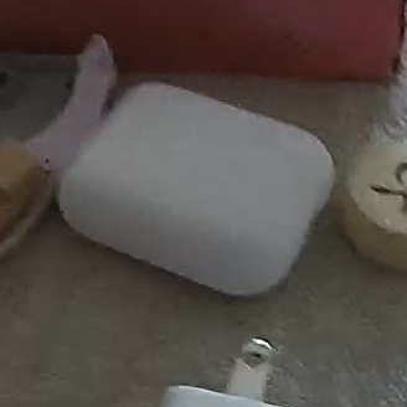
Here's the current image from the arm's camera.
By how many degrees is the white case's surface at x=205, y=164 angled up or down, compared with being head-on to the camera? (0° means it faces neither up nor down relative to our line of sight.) 40° up
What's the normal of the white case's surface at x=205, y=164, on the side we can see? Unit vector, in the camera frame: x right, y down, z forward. x=-0.07, y=-0.61, z=-0.79
